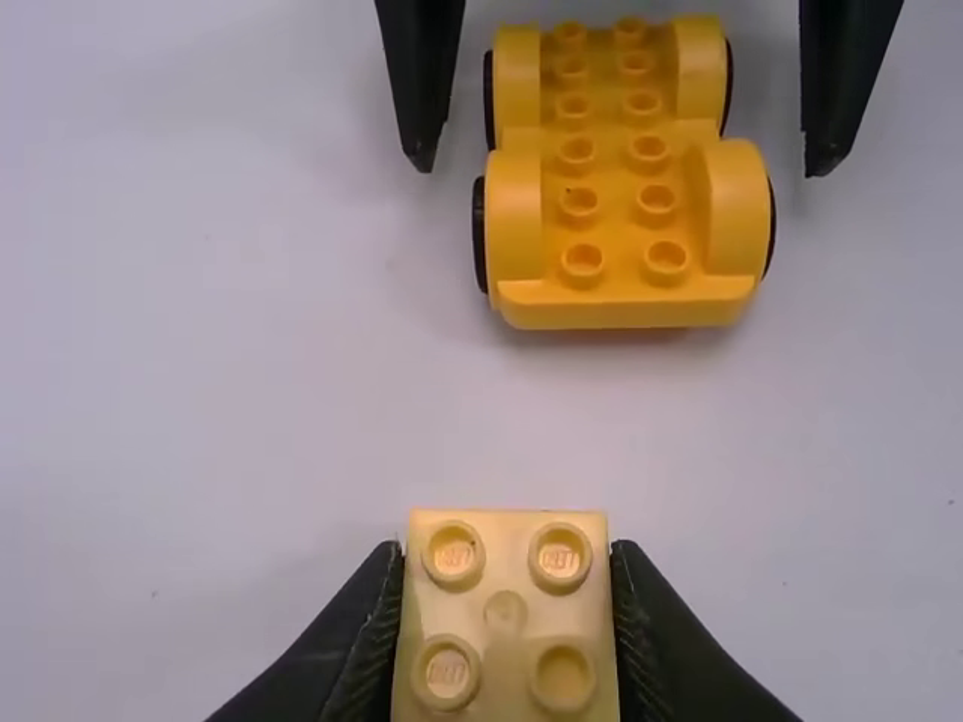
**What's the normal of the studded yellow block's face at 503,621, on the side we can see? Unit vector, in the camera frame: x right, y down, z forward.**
(-0.07, -0.52, -0.85)

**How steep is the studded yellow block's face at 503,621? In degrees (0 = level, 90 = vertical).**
1 degree

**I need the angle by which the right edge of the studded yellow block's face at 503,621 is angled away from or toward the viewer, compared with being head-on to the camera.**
2 degrees toward

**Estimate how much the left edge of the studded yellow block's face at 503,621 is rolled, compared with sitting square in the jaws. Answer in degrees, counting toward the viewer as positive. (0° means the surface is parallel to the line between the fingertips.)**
-3

